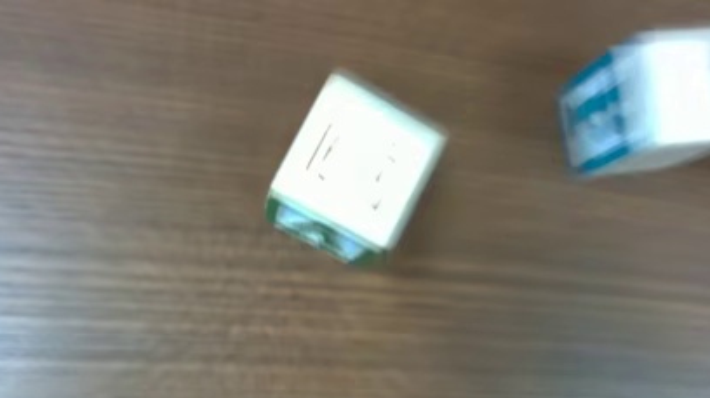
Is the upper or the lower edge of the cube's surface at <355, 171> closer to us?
lower
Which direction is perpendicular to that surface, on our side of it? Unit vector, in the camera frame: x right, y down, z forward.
x=0.15, y=-0.24, z=-0.96
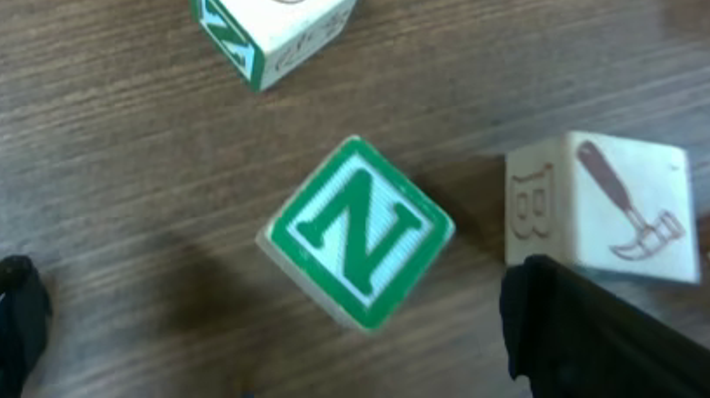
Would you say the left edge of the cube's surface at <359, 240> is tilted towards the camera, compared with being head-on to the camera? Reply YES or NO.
YES
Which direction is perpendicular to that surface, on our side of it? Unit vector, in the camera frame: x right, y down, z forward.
x=0.21, y=-0.12, z=-0.97
